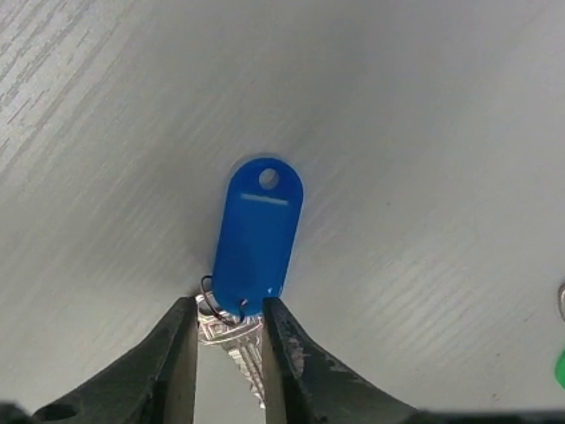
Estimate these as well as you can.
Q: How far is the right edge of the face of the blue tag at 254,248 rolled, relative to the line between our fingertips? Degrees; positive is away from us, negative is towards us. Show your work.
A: Normal (right, down, forward): x=0.20, y=0.23, z=-0.95
Line between the fingertips: x=1.00, y=0.00, z=0.09
Result: 6
